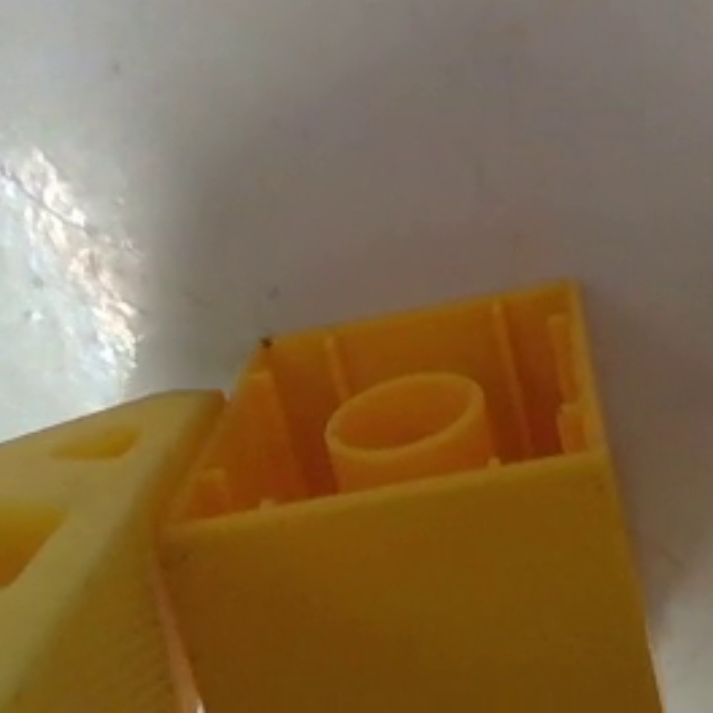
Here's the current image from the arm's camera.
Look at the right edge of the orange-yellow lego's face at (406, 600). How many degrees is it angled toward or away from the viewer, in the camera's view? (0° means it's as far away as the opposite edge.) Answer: Toward the viewer by 6°.
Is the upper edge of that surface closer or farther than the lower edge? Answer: Closer.
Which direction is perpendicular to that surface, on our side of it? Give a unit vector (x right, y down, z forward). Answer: (-0.14, 0.36, -0.92)
